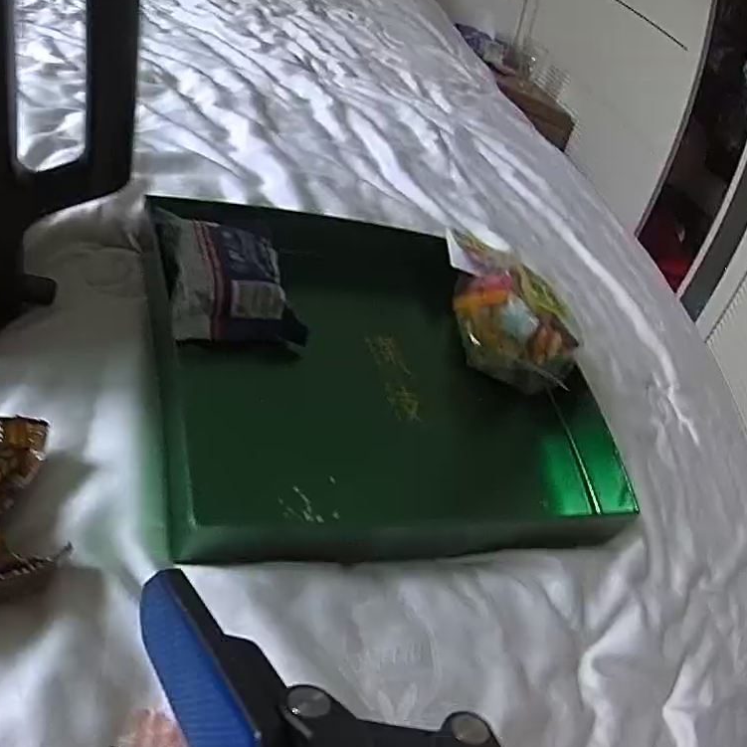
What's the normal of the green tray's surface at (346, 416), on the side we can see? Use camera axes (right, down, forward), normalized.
[0.43, -0.64, -0.63]
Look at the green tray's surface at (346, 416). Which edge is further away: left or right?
the right edge
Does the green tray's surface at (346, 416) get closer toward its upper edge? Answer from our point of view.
no
